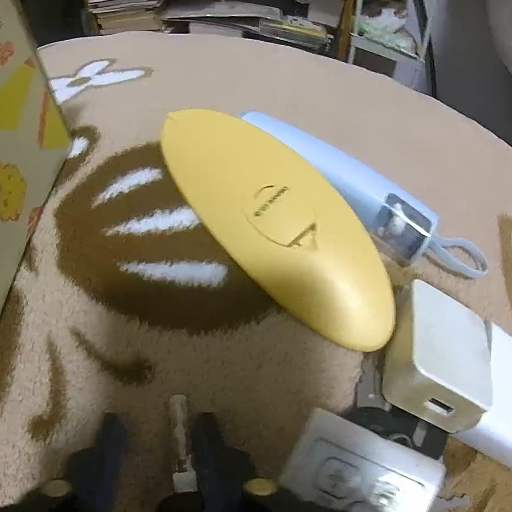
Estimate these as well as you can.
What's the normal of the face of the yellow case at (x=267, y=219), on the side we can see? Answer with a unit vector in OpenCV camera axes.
(-0.19, -0.25, -0.95)
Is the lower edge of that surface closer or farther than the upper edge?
Closer
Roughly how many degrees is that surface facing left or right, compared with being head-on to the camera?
Left by 10°
